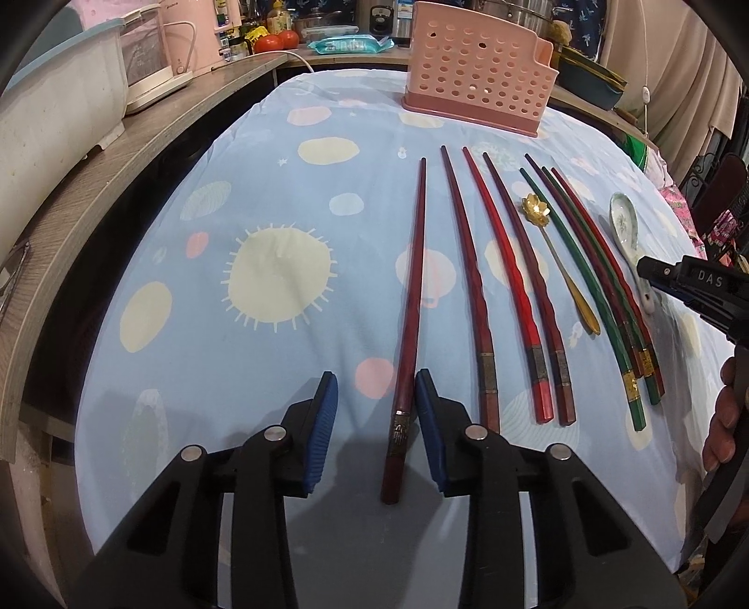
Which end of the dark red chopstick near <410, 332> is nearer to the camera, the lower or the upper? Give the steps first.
Ends: lower <388, 504>; upper <423, 157>
Axis, upper to lower (right, down, forward): x=-0.15, y=0.84, z=-0.52
Result: Lower.
